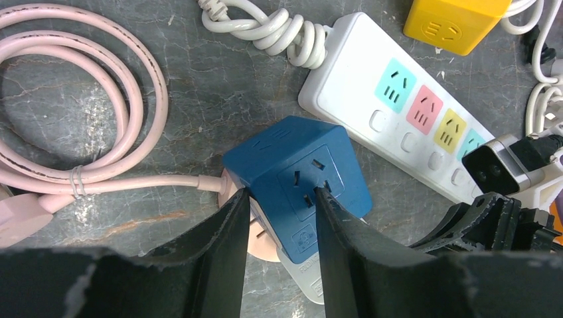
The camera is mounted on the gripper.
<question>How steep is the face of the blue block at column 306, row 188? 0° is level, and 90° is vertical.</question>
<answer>2°.</answer>
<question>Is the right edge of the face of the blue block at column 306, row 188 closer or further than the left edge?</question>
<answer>Further.</answer>
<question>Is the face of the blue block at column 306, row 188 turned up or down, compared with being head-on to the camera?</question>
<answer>Down.</answer>
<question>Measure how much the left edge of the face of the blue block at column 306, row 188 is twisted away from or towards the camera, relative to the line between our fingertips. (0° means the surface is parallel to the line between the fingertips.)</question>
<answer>Towards by 22°.</answer>
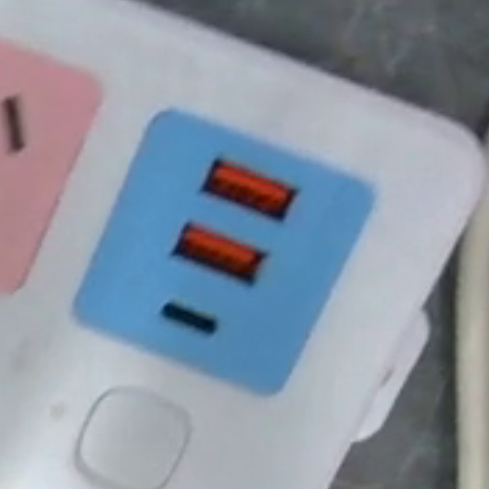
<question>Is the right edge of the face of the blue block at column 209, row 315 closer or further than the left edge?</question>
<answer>Further.</answer>
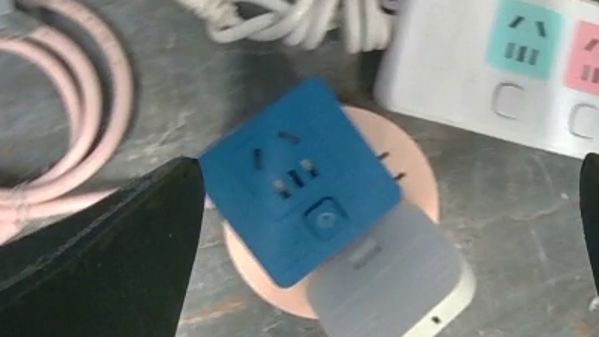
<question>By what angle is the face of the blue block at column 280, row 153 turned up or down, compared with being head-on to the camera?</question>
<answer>Down by 5°.</answer>
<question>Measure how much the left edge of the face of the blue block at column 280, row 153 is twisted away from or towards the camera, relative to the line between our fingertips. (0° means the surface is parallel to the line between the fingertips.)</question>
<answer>Towards by 11°.</answer>
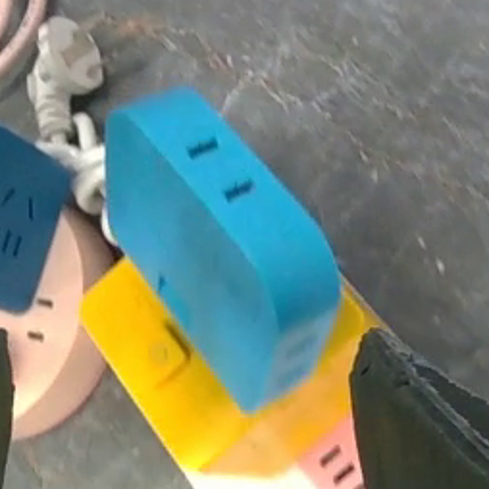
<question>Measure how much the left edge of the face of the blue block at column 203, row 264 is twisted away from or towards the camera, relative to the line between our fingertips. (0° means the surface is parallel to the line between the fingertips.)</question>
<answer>Away by 57°.</answer>
